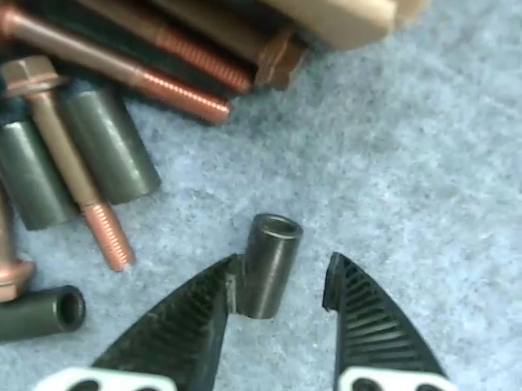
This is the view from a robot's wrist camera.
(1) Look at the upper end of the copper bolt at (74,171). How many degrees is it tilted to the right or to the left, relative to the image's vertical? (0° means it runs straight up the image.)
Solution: to the left by 27°
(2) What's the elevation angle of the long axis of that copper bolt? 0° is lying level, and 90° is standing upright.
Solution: 7°
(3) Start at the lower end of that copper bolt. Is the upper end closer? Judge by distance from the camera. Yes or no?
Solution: yes
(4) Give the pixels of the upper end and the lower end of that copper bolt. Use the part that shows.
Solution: (19,59) and (123,268)
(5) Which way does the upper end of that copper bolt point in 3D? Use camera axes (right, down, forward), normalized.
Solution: (-0.23, -0.87, -0.43)
